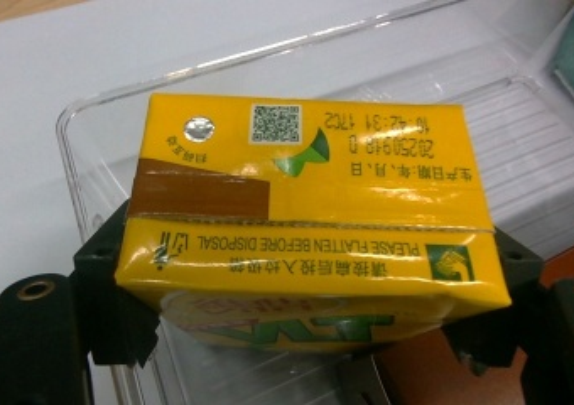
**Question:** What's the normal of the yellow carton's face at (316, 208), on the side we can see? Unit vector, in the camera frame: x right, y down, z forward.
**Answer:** [0.09, -0.41, -0.91]

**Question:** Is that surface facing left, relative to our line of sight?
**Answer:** no

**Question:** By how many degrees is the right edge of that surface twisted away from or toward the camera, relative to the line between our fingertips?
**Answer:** 0°

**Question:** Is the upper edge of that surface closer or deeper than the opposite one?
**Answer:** deeper

